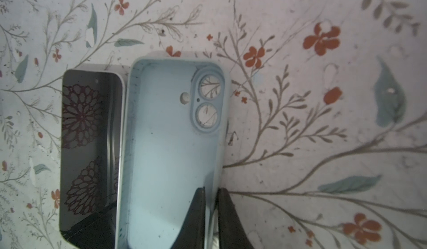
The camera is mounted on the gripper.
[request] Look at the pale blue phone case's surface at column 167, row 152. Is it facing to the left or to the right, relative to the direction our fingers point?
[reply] left
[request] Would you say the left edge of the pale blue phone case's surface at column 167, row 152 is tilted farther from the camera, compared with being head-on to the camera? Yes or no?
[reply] yes
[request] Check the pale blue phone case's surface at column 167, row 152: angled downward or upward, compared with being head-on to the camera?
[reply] down
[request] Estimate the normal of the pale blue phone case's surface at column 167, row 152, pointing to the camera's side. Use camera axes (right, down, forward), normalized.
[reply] x=-0.27, y=0.09, z=-0.96
